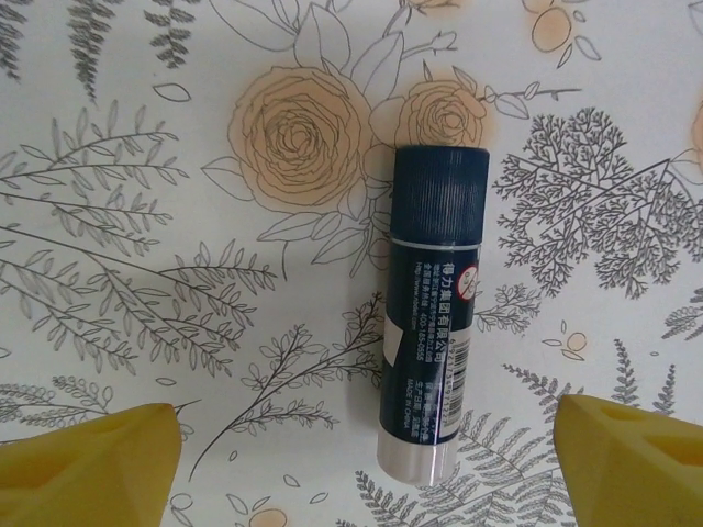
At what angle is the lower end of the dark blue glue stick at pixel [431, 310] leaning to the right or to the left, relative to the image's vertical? Left by 6 degrees.
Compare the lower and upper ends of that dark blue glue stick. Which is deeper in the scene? Lower.
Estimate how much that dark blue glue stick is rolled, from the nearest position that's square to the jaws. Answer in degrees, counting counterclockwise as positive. -5
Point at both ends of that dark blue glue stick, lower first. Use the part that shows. [411, 484] and [448, 146]
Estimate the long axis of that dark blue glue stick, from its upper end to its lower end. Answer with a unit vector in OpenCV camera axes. x=-0.06, y=0.97, z=0.22
